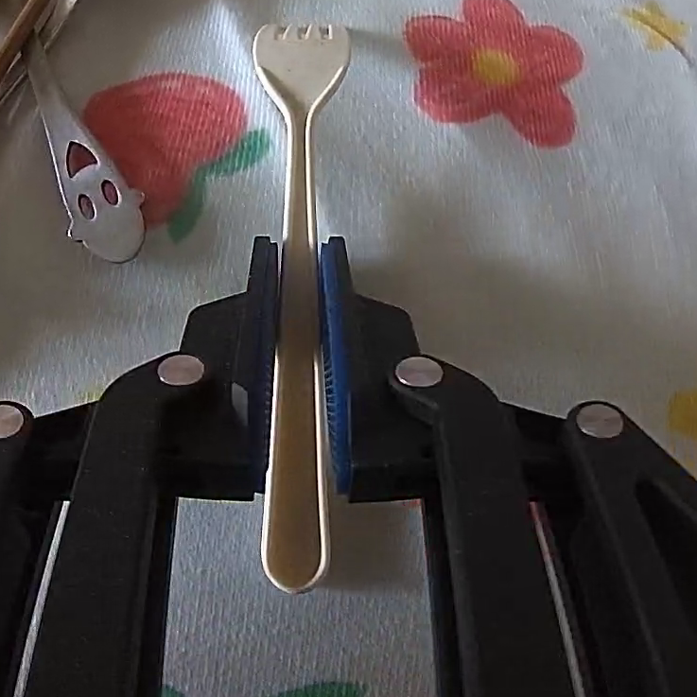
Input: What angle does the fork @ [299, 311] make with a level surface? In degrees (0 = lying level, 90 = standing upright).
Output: 7 degrees
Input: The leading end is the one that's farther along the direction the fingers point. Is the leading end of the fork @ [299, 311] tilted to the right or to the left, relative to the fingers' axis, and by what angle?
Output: 0 degrees
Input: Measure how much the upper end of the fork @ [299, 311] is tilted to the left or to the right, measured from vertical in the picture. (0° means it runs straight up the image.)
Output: 0 degrees
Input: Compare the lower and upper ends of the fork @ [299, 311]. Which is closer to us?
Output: the lower end
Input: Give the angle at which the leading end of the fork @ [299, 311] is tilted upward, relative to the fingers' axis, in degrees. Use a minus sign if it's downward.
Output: 34
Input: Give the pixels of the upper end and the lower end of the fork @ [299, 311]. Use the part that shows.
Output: [300, 24] and [297, 592]
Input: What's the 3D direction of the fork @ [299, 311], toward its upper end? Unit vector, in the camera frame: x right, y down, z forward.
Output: x=-0.04, y=-0.95, z=0.31
